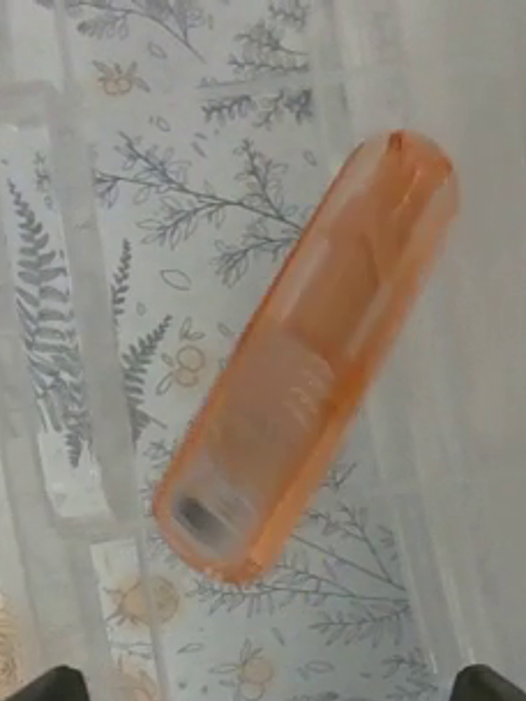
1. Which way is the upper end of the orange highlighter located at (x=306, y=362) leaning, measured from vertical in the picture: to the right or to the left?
Right
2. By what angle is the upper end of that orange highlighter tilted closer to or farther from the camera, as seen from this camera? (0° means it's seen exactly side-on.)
Closer by 5°
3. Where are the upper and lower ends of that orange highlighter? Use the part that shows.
(x=430, y=141) and (x=193, y=567)
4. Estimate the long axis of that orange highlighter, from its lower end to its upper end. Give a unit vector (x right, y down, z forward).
x=0.48, y=-0.87, z=-0.09
